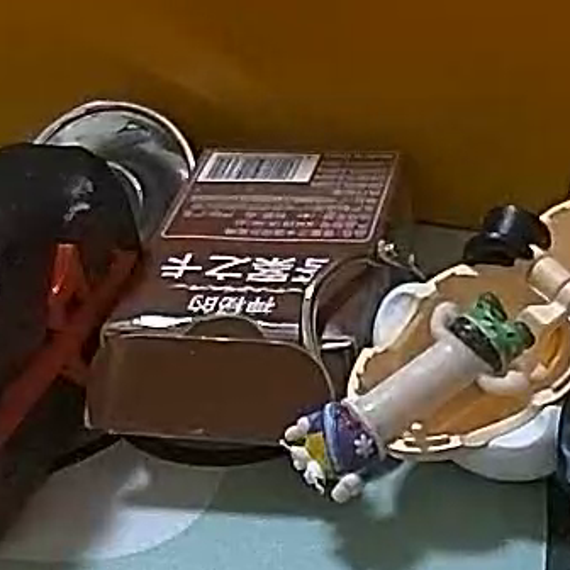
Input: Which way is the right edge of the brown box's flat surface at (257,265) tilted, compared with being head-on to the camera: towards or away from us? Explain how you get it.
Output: Normal (right, down, forward): x=-0.12, y=-0.79, z=-0.60
Result: towards
